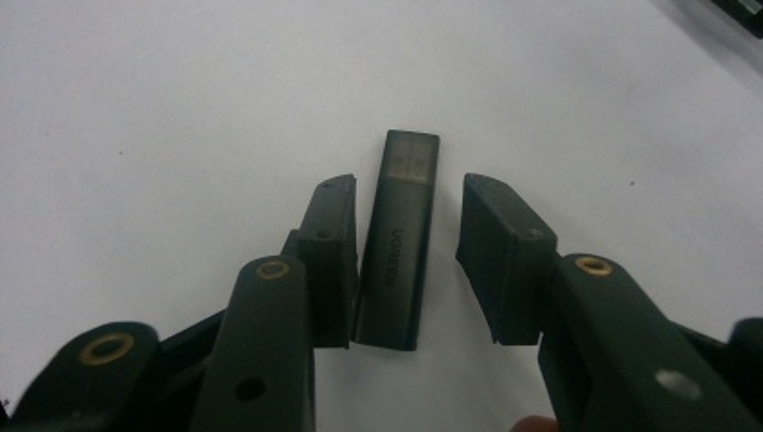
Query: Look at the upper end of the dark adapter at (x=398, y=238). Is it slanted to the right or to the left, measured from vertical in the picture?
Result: Right
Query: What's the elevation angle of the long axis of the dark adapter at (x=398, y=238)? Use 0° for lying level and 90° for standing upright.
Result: 1 degree
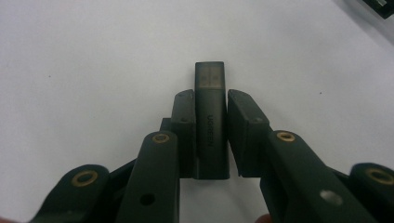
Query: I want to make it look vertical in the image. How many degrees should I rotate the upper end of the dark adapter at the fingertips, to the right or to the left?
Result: Turn it right by 2 degrees
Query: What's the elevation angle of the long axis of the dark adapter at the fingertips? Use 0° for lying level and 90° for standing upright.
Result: 4 degrees
